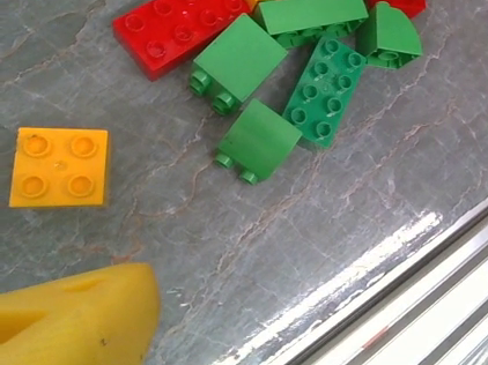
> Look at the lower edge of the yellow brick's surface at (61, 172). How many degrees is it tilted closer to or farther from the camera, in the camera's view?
Closer by 5 degrees.
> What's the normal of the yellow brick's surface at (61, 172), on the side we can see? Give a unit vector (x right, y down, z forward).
x=0.17, y=-0.06, z=-0.98
